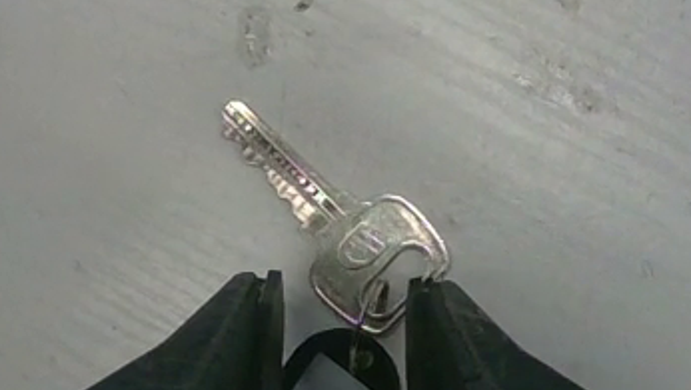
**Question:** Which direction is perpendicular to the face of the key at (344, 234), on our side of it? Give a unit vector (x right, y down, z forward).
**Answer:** [-0.15, -0.06, -0.99]

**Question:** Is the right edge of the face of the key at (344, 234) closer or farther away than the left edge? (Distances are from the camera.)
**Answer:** closer

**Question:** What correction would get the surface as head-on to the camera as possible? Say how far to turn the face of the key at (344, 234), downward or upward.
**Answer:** turn it 1° down

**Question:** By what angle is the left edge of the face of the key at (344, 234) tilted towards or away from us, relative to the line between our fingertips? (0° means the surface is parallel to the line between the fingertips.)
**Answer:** 8° away

